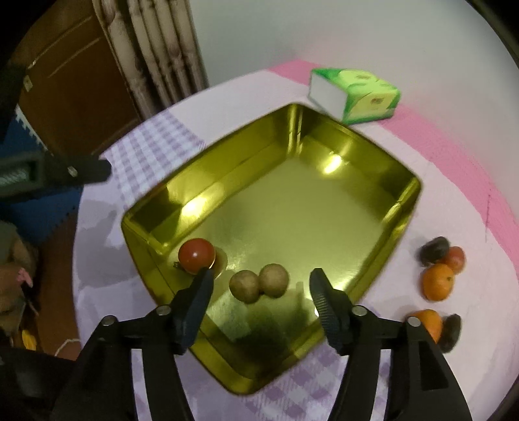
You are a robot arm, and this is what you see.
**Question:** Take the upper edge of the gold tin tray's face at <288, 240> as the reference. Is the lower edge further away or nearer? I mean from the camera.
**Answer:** nearer

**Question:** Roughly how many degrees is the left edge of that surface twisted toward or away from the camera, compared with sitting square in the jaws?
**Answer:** 4° away

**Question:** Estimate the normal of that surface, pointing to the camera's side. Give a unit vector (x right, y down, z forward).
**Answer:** x=-0.07, y=-0.50, z=-0.86

